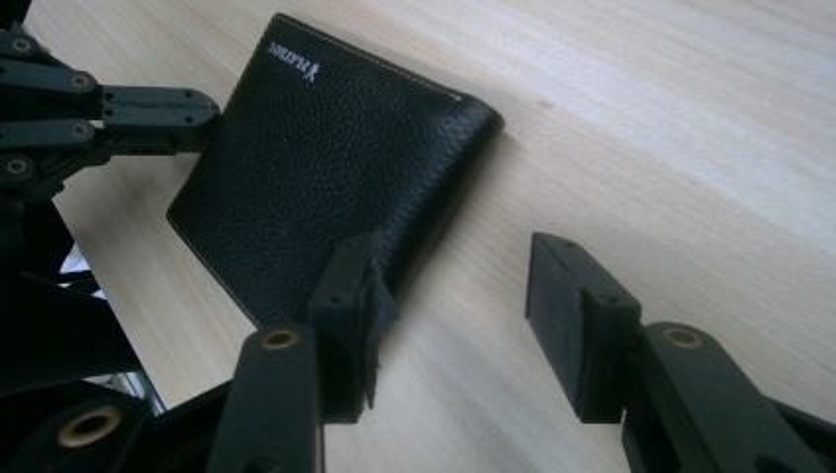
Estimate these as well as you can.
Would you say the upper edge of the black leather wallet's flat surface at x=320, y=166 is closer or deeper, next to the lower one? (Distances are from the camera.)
Deeper.
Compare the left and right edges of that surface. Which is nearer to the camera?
The right edge.
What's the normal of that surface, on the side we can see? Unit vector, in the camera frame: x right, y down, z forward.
[-0.46, -0.12, -0.88]
